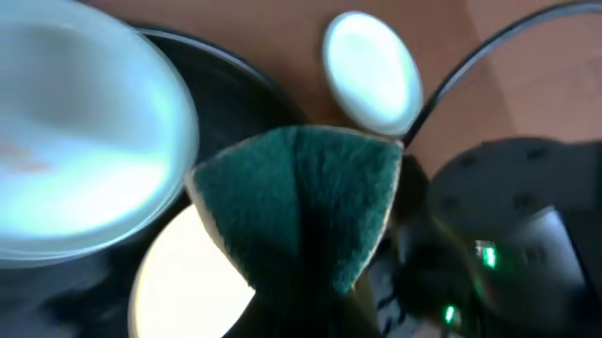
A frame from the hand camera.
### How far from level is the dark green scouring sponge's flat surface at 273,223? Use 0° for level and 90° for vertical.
29 degrees.

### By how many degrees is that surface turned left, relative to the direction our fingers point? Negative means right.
-8

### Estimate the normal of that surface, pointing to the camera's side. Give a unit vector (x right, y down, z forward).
[0.10, -0.31, -0.95]

